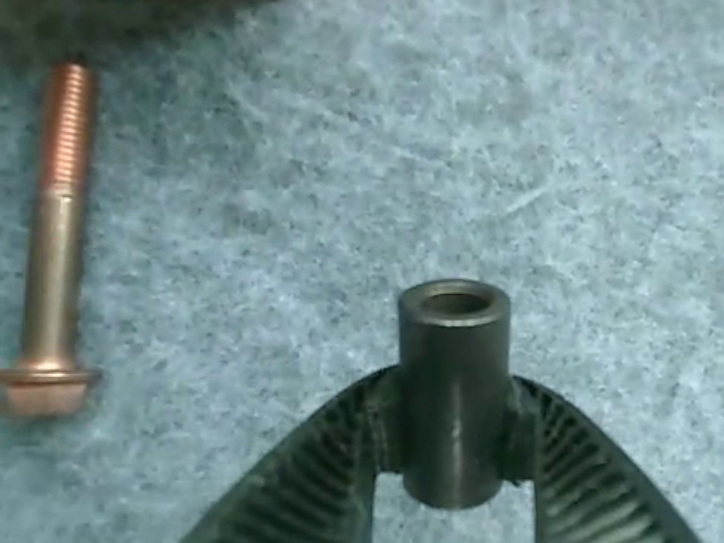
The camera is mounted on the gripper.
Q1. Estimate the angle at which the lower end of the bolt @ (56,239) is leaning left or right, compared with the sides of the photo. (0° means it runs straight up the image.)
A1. 5 degrees left

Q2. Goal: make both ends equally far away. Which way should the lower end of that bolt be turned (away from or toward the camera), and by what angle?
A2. turn it 8 degrees away from the camera

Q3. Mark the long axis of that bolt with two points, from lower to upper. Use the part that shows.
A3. (41,416) and (72,63)

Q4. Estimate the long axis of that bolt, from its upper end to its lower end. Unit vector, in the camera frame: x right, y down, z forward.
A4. [-0.03, 0.99, -0.10]

